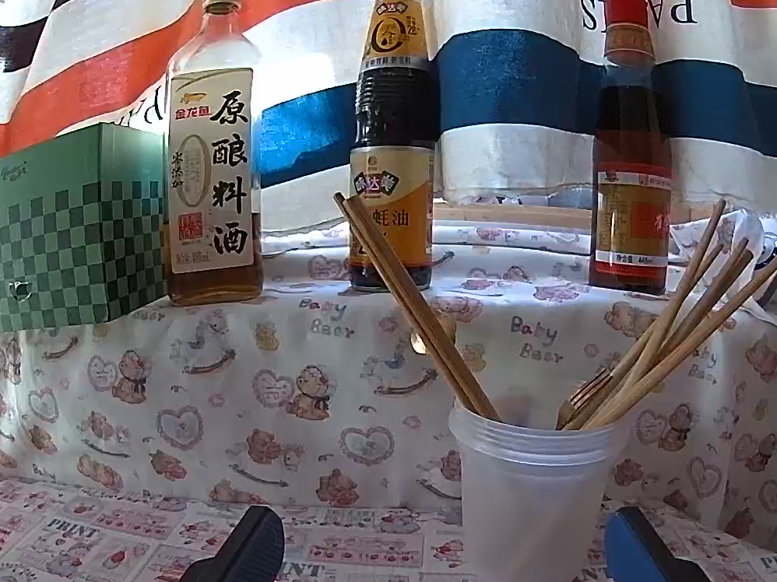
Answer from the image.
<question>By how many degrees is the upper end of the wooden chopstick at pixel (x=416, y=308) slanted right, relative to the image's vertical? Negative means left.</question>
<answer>-33</answer>
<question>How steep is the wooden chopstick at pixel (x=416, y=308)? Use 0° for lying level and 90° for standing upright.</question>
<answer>57°</answer>
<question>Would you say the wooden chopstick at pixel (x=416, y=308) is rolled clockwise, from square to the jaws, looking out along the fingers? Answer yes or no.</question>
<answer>no</answer>
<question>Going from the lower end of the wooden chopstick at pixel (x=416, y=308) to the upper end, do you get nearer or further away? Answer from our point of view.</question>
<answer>nearer</answer>
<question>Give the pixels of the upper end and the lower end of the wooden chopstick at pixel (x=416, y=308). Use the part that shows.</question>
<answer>(x=340, y=190) and (x=491, y=426)</answer>
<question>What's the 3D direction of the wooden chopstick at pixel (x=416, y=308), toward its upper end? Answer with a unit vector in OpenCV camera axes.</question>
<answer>x=-0.54, y=-0.83, z=-0.14</answer>
